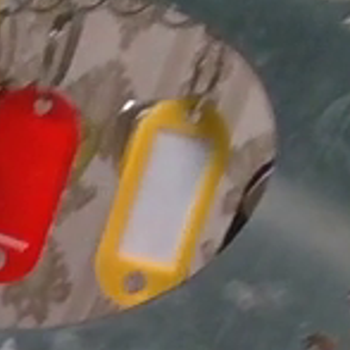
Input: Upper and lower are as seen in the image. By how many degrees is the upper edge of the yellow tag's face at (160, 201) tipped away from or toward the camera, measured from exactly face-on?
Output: Toward the camera by 1 degree.
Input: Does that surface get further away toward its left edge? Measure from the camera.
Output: Yes.
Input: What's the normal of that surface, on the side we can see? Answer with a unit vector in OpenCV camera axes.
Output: [-0.24, 0.00, -0.97]
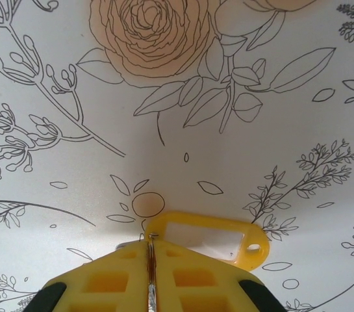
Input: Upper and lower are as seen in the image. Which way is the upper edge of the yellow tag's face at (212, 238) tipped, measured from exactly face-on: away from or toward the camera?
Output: Toward the camera.
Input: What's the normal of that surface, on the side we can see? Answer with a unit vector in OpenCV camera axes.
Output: [0.01, 0.32, -0.95]
